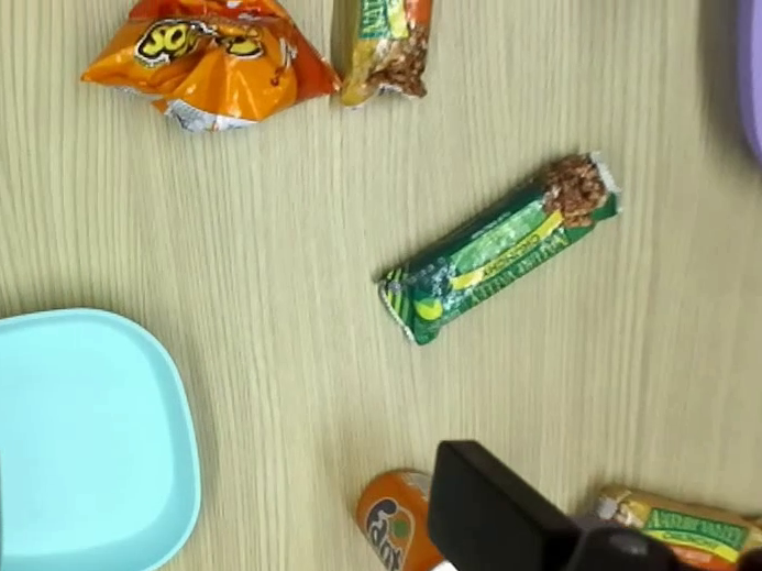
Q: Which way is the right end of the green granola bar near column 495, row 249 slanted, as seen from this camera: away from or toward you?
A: Away from me
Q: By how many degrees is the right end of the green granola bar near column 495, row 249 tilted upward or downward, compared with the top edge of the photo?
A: 35 deg upward
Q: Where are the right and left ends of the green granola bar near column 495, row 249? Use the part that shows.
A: column 610, row 169 and column 394, row 319
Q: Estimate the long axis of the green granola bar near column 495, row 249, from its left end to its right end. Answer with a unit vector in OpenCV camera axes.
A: x=0.79, y=-0.59, z=0.15
